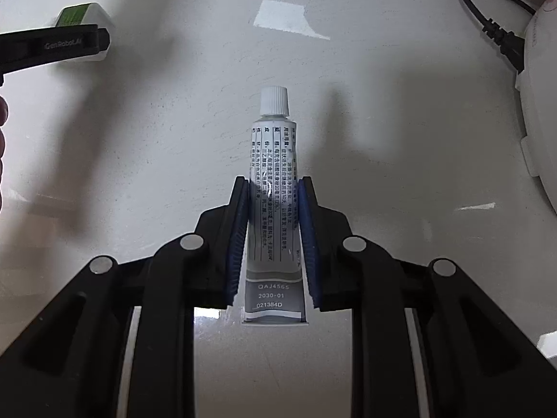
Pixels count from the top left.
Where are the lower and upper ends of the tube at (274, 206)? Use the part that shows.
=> (273, 324) and (274, 86)
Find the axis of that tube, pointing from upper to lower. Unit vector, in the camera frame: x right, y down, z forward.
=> [0.00, 1.00, 0.01]
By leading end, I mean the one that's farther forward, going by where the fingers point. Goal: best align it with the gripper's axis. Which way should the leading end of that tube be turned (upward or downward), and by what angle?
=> turn it down by 58°
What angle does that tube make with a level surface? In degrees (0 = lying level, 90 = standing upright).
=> 3°
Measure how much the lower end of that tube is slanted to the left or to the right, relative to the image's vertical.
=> 0°
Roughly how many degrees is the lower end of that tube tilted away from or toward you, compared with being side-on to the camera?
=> 0°
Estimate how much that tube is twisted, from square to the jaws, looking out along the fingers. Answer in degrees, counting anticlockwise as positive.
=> 0
